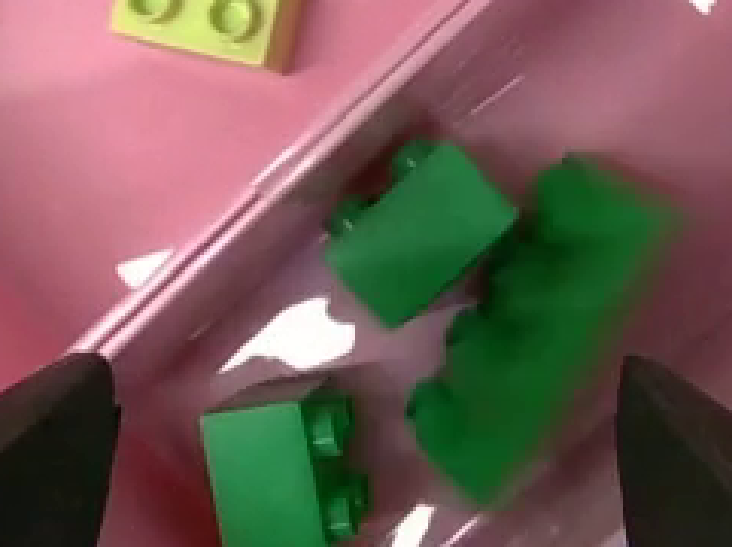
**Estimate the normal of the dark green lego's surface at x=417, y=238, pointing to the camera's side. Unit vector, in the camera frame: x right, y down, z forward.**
(-0.12, 0.03, -0.99)

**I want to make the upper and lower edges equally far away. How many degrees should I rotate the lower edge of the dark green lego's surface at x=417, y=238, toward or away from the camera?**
0°.

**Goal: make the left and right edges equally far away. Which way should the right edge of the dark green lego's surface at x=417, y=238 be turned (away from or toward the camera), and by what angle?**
Turn it away from the camera by 5°.

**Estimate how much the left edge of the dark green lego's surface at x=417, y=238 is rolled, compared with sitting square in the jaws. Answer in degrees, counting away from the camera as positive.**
5

